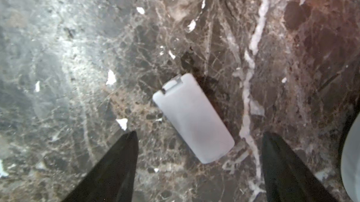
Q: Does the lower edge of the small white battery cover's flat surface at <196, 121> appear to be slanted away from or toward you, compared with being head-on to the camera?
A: Away from me.
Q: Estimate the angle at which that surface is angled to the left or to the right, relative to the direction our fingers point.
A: 8 degrees to the right.
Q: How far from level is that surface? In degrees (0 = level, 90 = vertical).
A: 6 degrees.
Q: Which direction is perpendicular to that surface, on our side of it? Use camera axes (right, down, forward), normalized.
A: (0.07, 0.58, -0.81)
